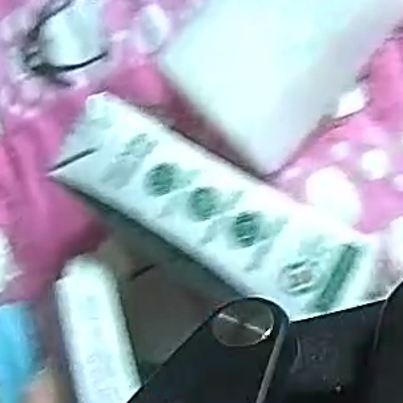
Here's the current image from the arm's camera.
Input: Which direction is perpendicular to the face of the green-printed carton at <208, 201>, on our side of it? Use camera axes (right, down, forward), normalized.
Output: [-0.36, -0.46, -0.81]
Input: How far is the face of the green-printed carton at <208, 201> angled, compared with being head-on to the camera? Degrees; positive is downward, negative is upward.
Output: -30
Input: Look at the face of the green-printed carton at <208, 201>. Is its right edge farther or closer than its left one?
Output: closer
